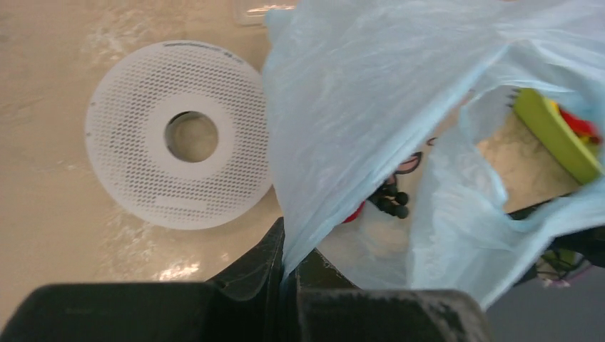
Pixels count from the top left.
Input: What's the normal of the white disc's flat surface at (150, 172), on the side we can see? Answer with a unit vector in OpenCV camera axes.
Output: x=0.24, y=0.06, z=-0.97
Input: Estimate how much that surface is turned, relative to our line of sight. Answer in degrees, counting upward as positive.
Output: -4
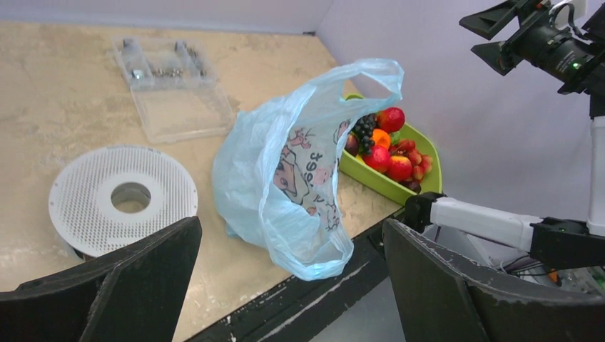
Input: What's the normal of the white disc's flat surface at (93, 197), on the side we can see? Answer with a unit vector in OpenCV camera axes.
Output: x=0.45, y=-0.53, z=-0.72
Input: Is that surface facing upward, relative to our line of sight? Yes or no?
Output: yes
